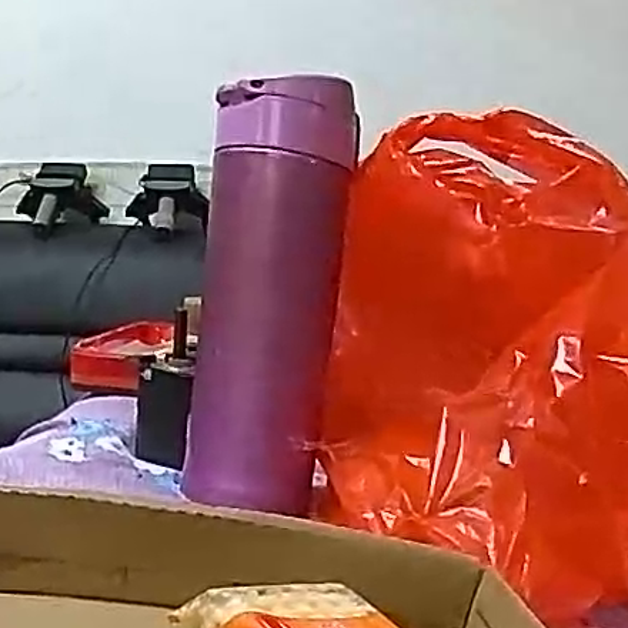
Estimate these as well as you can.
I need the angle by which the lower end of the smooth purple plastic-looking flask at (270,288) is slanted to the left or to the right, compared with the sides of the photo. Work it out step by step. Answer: Ends: lower (247,510); upper (282,70)
Result: 5 degrees to the left
